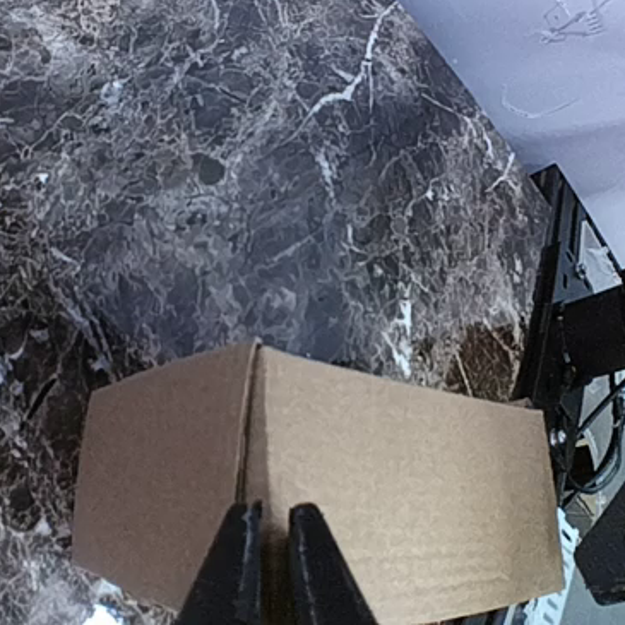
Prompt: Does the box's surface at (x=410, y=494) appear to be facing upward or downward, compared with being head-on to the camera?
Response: up

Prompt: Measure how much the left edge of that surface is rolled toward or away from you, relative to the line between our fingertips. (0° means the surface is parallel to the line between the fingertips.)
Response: 37 degrees toward

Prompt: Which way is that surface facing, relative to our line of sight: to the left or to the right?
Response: right

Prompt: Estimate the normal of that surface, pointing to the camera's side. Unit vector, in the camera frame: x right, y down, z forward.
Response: (0.64, -0.35, -0.68)

